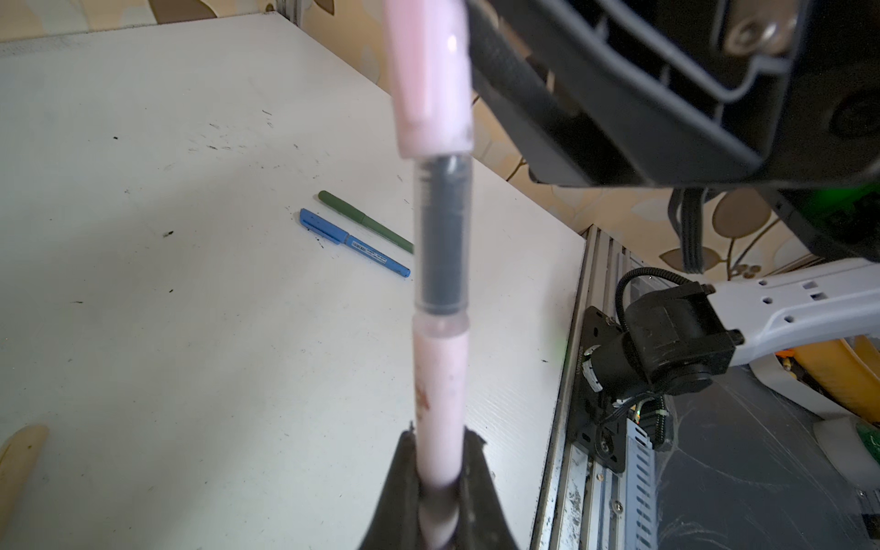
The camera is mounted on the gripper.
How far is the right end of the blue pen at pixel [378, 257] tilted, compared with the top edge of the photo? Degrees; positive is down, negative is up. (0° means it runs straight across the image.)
29
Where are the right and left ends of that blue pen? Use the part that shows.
[409, 274] and [345, 238]
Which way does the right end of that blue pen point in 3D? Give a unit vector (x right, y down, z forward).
[0.88, 0.47, 0.11]
